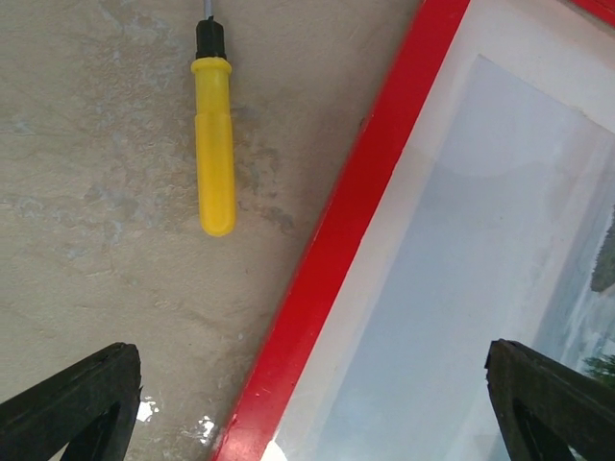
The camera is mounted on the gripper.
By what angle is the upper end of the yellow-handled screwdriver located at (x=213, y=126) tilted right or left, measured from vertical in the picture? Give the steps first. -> Ends: upper (x=209, y=0); lower (x=217, y=235)
Result: 2° left.
